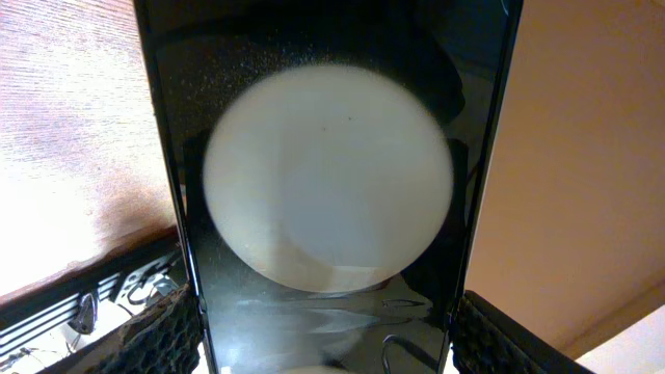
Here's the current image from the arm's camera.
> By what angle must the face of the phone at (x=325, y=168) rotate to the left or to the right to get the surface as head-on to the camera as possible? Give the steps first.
Normal (right, down, forward): (0.01, 0.39, -0.92)
Result: Turn it 1° right.
